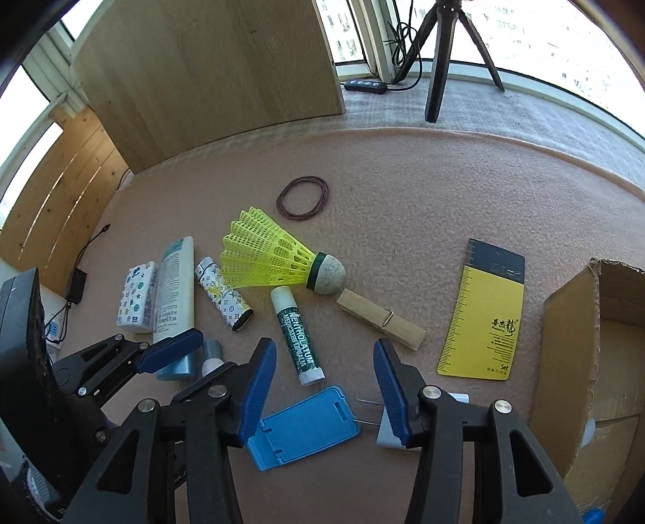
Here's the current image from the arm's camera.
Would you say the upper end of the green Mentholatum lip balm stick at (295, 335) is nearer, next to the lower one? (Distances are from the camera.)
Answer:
No
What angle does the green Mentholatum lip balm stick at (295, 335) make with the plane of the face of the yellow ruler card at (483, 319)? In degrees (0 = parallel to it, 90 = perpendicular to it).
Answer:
0 degrees
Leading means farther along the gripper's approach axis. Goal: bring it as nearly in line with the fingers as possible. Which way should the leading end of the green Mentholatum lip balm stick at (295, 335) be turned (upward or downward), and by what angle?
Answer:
Turn it 44 degrees down
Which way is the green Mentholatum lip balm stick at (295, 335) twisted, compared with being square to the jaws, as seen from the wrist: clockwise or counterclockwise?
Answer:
CCW
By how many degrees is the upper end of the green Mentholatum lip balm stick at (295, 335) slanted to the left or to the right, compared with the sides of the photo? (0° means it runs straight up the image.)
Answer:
20 degrees left
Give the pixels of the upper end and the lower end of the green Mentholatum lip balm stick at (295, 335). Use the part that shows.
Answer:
(278, 287) and (313, 383)
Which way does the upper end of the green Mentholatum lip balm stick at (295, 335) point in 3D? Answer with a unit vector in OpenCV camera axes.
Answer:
x=-0.36, y=-0.76, z=0.54
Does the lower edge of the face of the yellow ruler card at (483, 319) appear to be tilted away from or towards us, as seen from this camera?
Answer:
Towards
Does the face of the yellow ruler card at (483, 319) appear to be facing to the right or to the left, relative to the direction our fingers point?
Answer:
Left
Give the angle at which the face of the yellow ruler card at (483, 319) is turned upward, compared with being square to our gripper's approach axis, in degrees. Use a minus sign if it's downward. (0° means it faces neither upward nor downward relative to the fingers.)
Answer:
39
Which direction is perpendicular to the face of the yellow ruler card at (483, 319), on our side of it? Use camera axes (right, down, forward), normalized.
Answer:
x=-0.30, y=-0.45, z=-0.84
